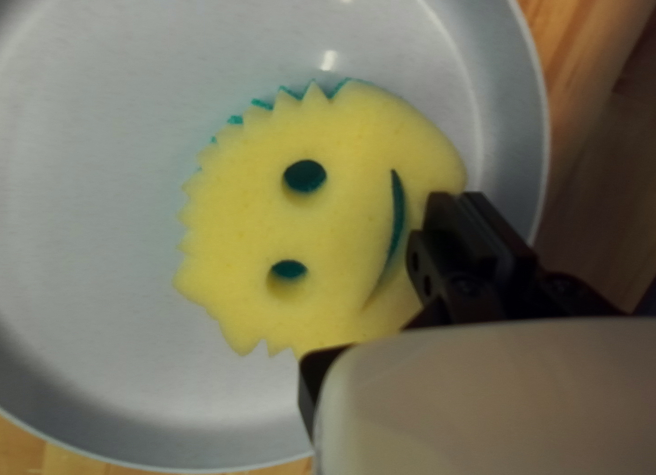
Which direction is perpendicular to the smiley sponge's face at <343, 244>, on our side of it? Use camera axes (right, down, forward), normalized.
(0.14, 0.26, -0.95)

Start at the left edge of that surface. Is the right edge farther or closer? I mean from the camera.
farther

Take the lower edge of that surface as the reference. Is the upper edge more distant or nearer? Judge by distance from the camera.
nearer

